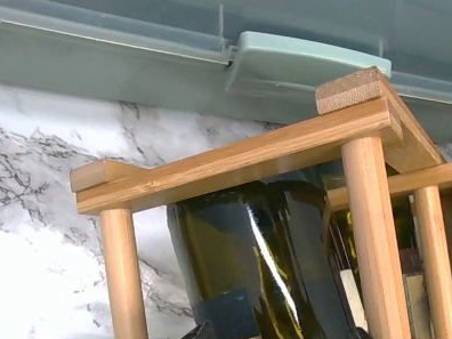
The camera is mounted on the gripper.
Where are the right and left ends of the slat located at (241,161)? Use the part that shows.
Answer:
(398,114) and (79,211)
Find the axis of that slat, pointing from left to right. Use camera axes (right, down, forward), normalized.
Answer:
x=0.83, y=-0.26, z=-0.50
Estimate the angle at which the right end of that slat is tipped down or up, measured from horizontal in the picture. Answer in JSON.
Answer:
{"direction": "up", "degrees": 17}
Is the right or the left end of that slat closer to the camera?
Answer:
Right.
